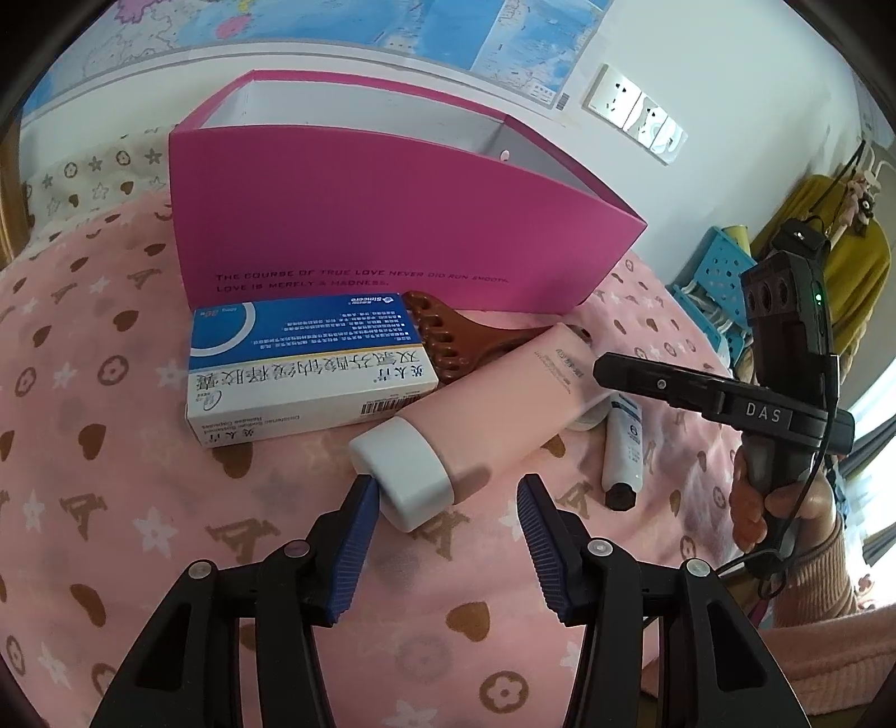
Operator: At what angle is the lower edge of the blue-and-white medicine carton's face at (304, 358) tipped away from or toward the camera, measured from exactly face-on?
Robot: toward by 39°
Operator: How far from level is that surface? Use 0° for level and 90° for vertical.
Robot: 1°
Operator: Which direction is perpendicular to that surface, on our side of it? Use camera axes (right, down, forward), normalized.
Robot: x=0.34, y=-0.62, z=-0.71
